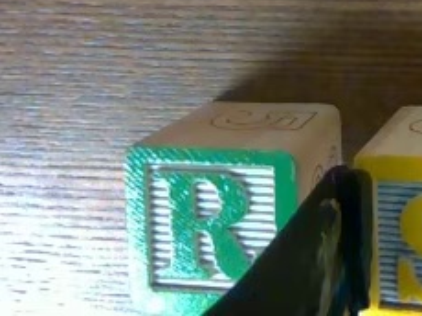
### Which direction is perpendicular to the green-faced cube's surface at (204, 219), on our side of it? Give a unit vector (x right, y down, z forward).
x=-0.44, y=0.29, z=-0.85

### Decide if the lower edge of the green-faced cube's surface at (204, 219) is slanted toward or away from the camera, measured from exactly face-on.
away from the camera

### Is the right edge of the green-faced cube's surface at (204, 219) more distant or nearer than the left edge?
nearer

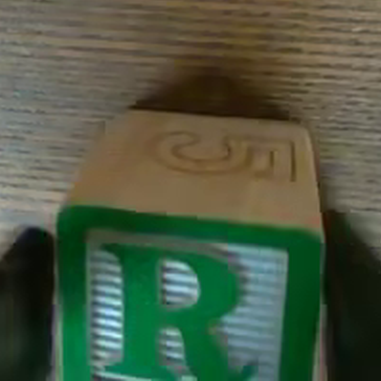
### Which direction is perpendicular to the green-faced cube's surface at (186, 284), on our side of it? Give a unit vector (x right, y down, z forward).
x=-0.11, y=0.44, z=-0.89

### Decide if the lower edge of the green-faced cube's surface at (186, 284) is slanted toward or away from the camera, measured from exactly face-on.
away from the camera

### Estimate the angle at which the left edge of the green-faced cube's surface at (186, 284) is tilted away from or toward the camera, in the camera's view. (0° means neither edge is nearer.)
away from the camera by 8°

